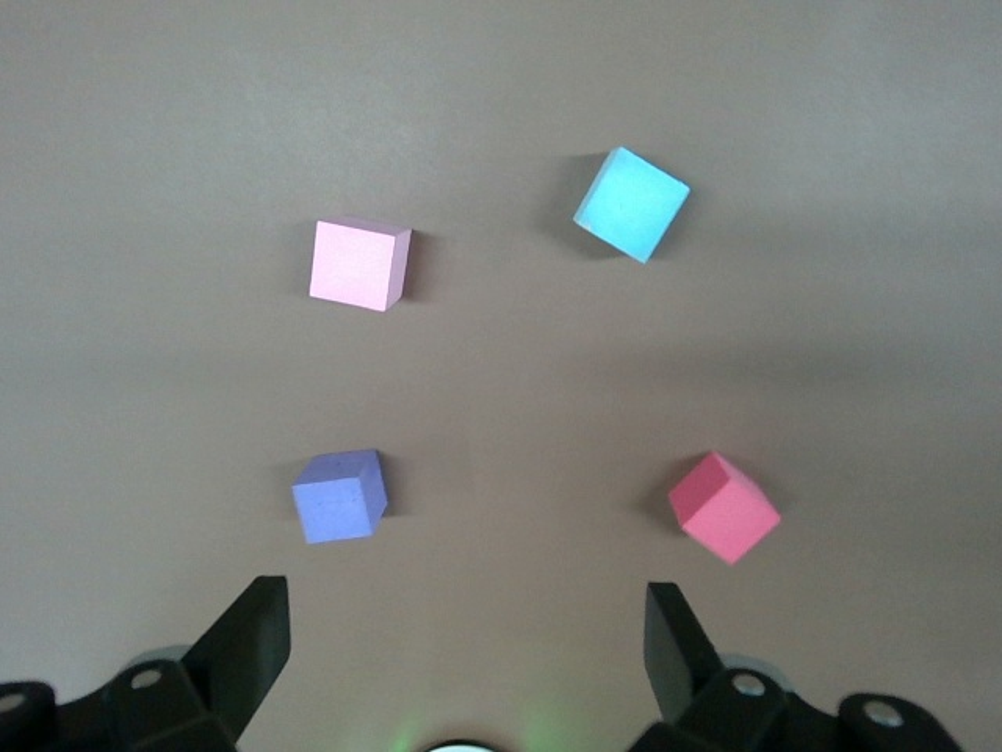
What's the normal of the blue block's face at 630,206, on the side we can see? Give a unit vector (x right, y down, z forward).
x=-0.07, y=0.29, z=-0.96
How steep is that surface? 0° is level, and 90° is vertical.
1 degree
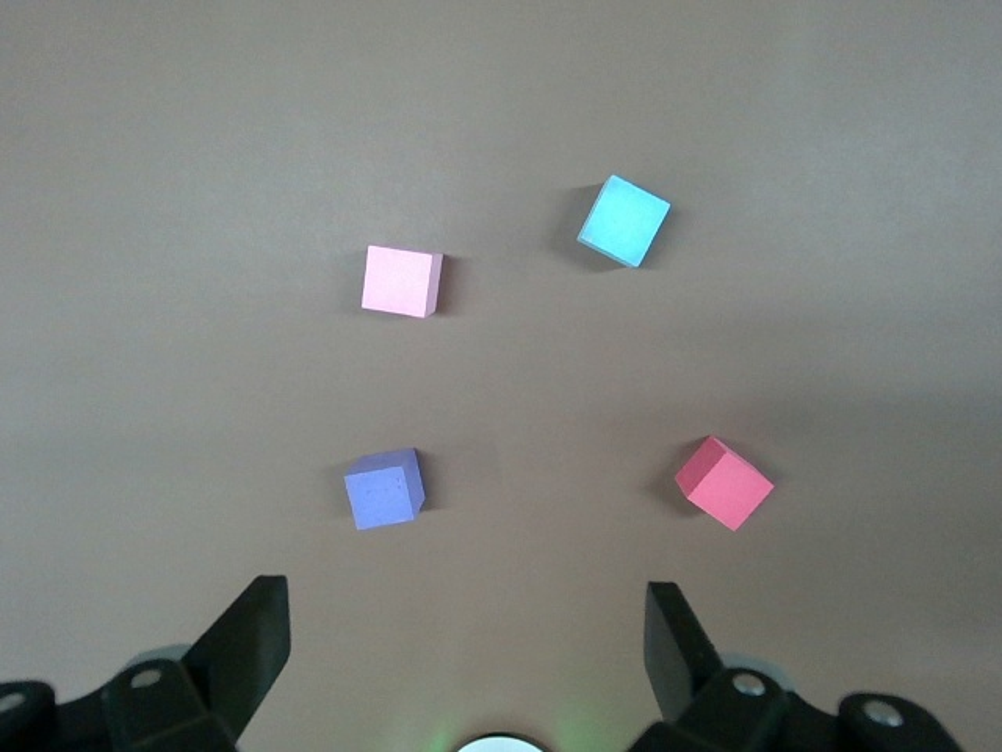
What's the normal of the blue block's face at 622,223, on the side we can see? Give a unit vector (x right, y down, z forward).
x=-0.07, y=0.18, z=-0.98
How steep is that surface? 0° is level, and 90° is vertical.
1 degree
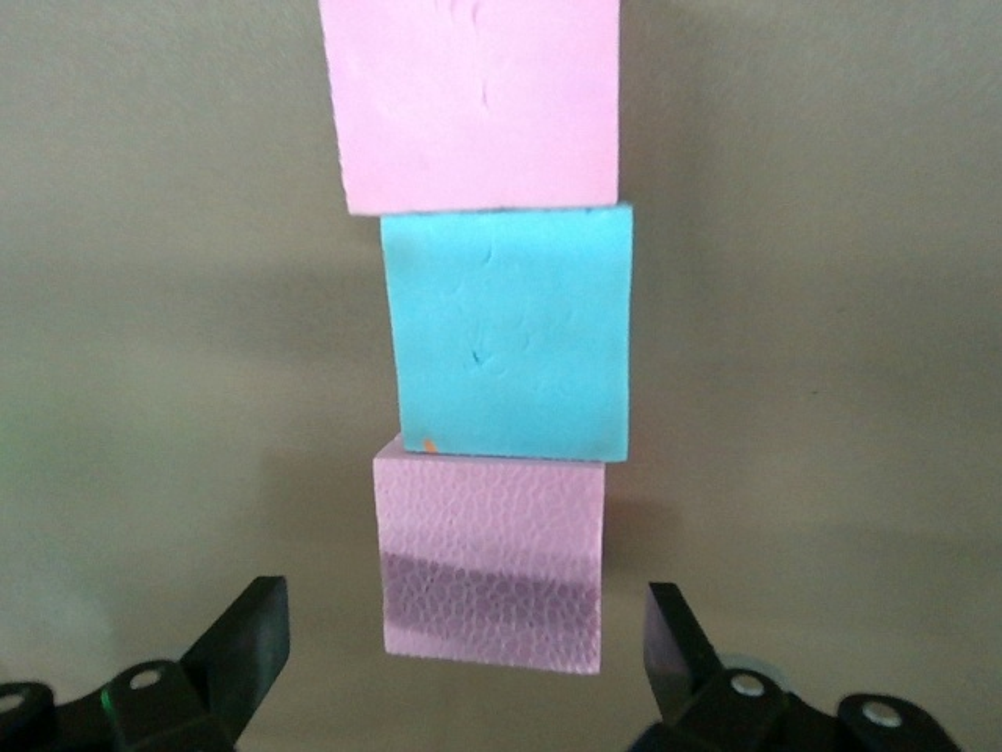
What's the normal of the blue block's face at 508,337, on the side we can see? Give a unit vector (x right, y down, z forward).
x=-0.19, y=0.32, z=-0.93
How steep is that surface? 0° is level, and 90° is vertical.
2 degrees
